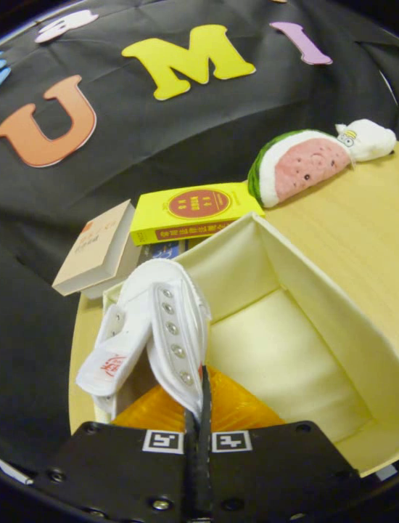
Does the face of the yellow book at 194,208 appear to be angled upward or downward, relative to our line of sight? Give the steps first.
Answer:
Normal (right, down, forward): (-0.10, -0.65, -0.76)
Result: Up.
